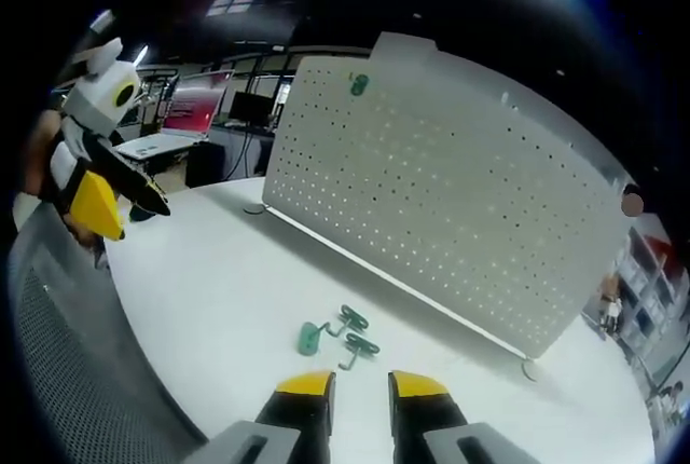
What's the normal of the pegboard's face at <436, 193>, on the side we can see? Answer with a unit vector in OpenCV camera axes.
x=-0.48, y=0.24, z=-0.84
